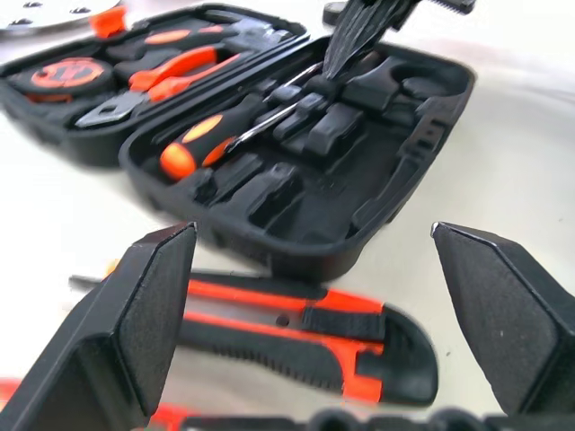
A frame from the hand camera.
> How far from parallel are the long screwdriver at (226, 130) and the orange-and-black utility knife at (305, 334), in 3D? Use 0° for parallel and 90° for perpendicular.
73 deg
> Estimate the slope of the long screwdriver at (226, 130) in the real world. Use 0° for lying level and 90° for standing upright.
6 deg
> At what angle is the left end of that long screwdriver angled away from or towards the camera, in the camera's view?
towards by 38 deg
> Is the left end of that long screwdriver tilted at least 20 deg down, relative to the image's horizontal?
yes
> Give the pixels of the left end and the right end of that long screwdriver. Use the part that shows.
(164, 170) and (287, 91)
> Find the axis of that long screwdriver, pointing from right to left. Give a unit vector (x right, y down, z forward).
[-0.58, 0.57, -0.58]
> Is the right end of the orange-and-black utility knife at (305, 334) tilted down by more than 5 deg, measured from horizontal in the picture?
yes
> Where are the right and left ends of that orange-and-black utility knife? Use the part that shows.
(439, 373) and (181, 297)
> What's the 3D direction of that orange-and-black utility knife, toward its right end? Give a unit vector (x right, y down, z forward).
[0.95, 0.20, -0.24]
